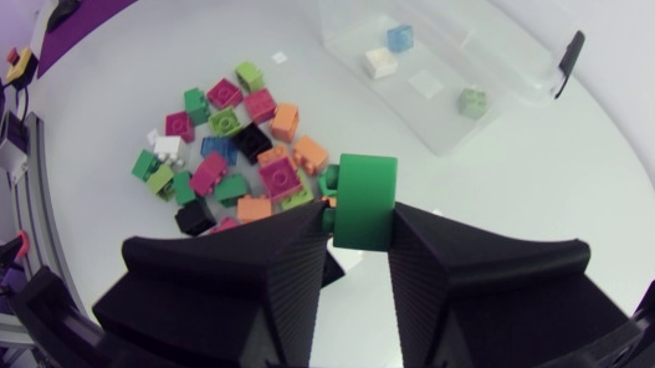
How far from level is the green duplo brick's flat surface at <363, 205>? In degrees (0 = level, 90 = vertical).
23 degrees.
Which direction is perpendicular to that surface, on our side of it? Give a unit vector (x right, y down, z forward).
[-0.14, 0.03, -0.99]
